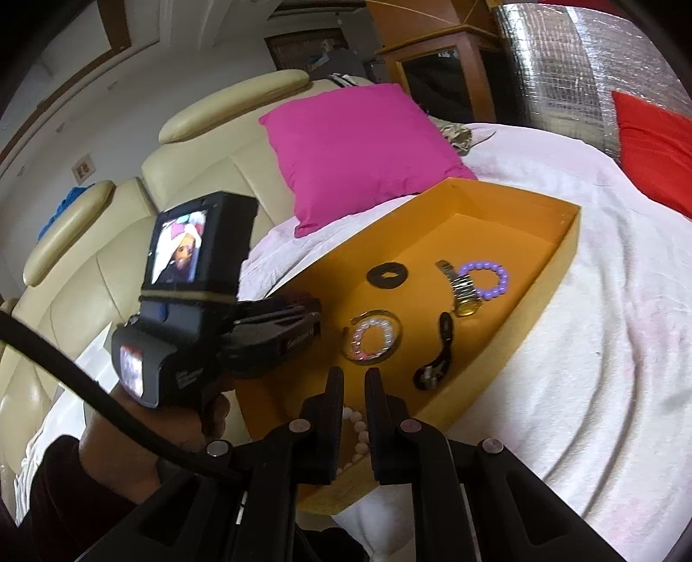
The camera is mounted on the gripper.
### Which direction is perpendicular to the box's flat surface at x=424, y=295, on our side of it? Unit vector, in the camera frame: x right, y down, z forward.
(-0.35, -0.76, -0.55)

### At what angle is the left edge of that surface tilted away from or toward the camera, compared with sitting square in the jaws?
20 degrees away from the camera.

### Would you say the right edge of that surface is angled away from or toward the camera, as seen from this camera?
Toward the camera.

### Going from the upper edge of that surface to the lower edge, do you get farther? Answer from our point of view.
No.

